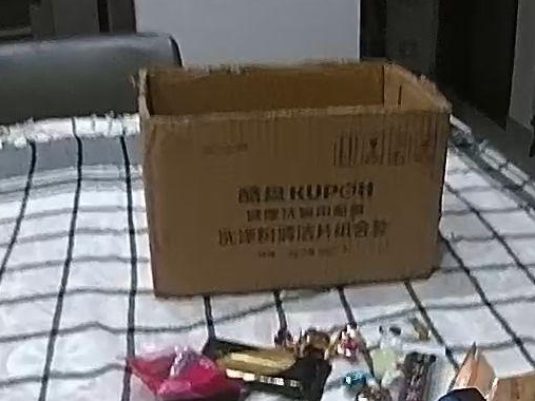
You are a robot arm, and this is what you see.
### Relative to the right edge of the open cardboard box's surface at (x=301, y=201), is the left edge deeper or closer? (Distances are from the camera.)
Closer.

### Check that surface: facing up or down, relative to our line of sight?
Down.

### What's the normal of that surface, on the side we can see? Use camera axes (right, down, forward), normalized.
x=0.15, y=0.45, z=-0.88

